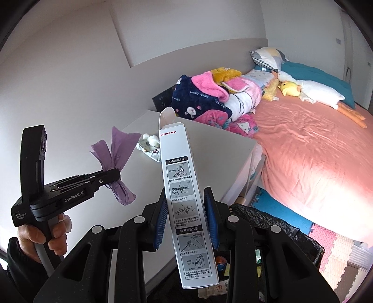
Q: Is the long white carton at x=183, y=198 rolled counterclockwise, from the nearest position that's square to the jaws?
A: yes
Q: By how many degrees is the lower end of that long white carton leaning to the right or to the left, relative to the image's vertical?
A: 11 degrees right
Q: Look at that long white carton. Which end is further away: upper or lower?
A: upper
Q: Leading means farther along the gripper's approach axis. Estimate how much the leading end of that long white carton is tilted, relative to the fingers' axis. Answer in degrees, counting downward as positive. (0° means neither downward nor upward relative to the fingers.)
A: -45
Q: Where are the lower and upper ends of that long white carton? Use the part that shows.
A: x=202, y=287 and x=167, y=107
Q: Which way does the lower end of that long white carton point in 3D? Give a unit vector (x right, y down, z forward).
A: x=0.19, y=0.84, z=-0.52
